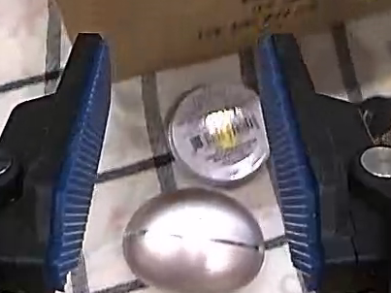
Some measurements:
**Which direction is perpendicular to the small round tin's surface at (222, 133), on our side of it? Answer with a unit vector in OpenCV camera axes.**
(0.07, -0.13, -0.99)

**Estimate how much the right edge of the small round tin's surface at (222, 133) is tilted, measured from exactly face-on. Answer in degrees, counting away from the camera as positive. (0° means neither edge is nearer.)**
7

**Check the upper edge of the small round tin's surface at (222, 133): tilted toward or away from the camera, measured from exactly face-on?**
away from the camera

